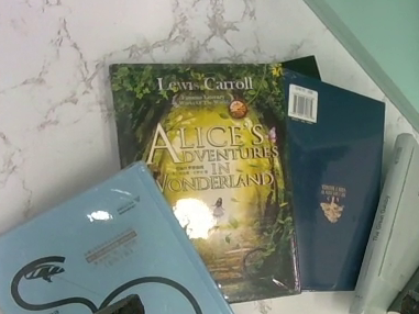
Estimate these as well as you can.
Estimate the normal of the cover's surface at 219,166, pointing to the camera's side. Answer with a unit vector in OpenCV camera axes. x=0.13, y=-0.15, z=-0.98
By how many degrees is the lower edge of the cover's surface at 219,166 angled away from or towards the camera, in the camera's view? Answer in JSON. {"direction": "towards", "degrees": 8}
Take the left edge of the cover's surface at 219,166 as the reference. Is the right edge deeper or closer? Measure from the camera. deeper
